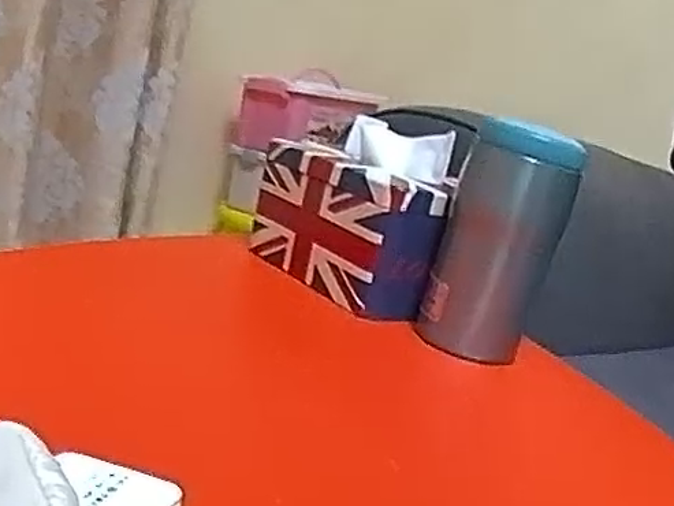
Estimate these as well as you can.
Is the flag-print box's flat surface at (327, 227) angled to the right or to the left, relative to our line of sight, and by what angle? To the left by 57°
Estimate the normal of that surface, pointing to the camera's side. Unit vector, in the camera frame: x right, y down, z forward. x=-0.83, y=-0.03, z=-0.56
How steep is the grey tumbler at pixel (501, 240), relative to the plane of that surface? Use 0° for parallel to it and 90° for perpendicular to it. 3°
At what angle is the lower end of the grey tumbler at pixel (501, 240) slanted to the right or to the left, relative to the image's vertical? To the left by 22°
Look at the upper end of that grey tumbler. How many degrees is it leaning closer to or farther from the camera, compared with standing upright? 0°
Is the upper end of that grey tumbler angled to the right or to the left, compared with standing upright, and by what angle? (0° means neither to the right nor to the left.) To the right by 2°
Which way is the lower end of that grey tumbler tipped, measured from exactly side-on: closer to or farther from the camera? Farther from the camera
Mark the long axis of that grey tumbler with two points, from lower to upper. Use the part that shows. (456, 354) and (546, 129)
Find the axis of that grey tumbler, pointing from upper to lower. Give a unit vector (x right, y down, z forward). x=-0.25, y=0.94, z=0.24
